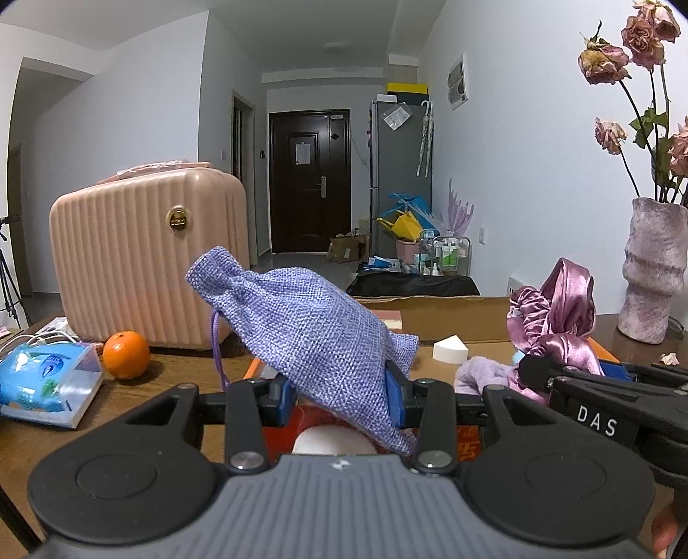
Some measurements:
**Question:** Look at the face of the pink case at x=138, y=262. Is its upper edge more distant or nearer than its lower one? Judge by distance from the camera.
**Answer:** nearer

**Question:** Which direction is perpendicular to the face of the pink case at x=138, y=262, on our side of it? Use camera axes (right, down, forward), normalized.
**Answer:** x=0.02, y=0.27, z=-0.96

